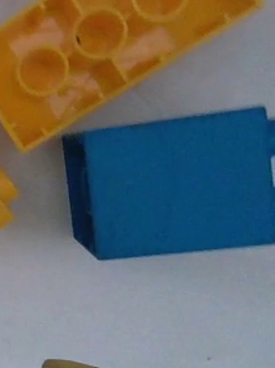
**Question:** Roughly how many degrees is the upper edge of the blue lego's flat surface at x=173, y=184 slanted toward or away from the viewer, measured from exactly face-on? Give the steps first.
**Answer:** Normal (right, down, forward): [0.28, 0.06, -0.96]
Result: Toward the viewer by 4°.

